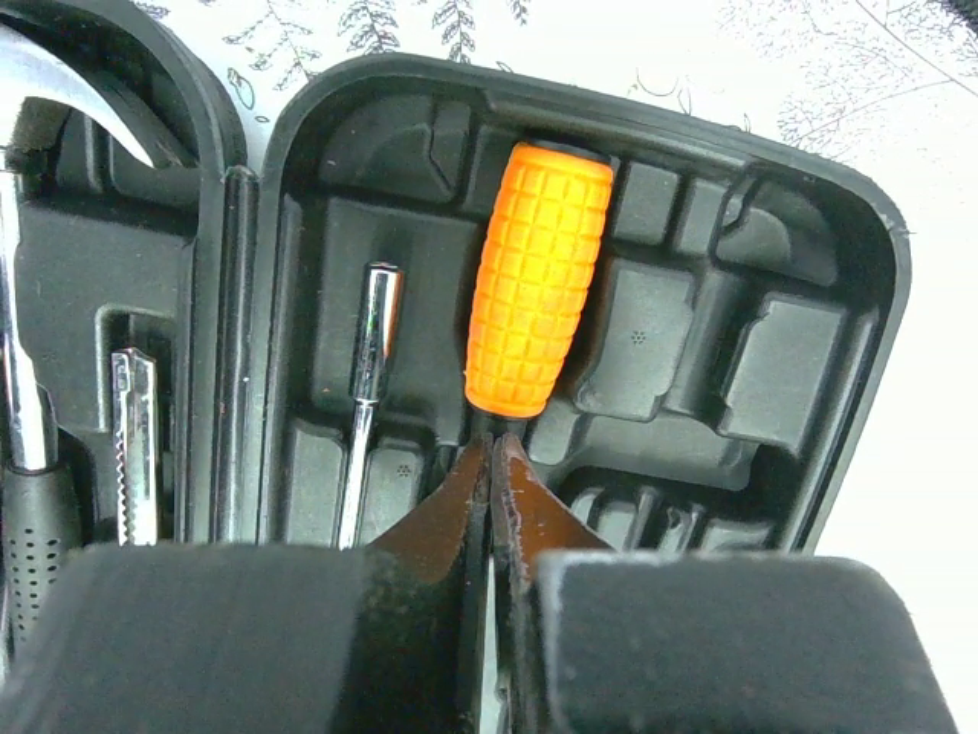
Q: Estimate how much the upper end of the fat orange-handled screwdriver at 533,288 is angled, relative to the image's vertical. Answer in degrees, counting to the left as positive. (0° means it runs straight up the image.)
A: -14
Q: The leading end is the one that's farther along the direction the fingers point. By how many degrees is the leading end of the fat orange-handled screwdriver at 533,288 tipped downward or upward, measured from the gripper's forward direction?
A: upward by 55°
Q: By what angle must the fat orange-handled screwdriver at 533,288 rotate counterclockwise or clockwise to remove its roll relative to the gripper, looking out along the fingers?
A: turn it counterclockwise by 17°
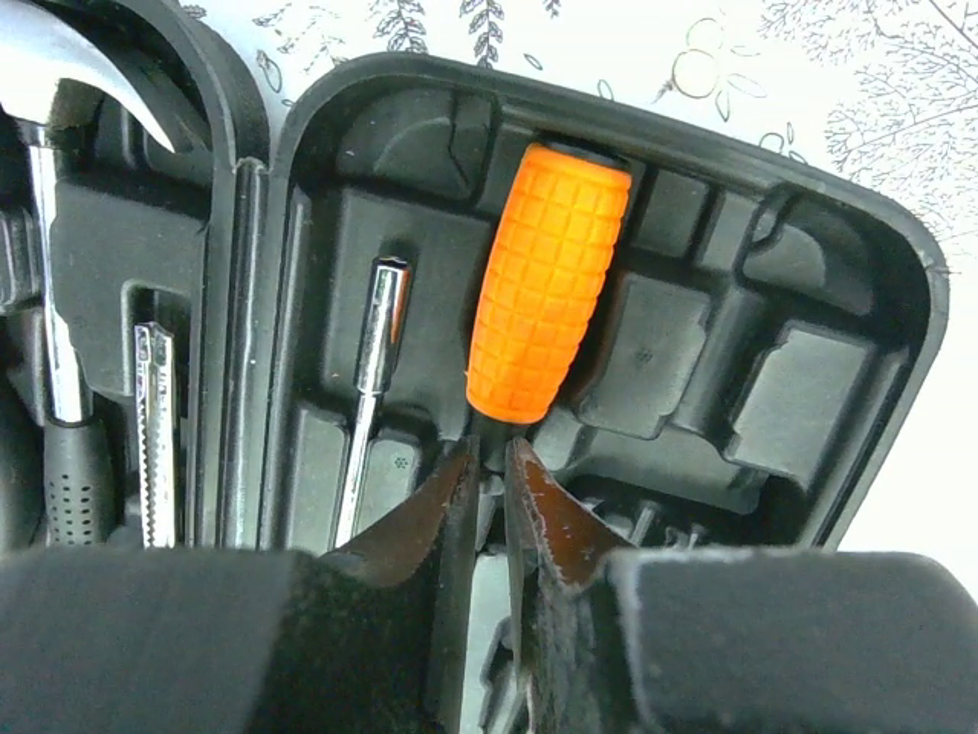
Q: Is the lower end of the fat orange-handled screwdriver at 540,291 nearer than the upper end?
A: no
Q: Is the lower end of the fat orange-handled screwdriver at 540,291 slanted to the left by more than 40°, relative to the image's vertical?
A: no
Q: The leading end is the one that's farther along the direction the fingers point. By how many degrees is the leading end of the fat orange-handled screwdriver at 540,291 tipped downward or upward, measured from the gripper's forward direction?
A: upward by 63°
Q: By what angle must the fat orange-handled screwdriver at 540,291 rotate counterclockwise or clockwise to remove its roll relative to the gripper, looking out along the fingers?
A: turn it counterclockwise by 15°
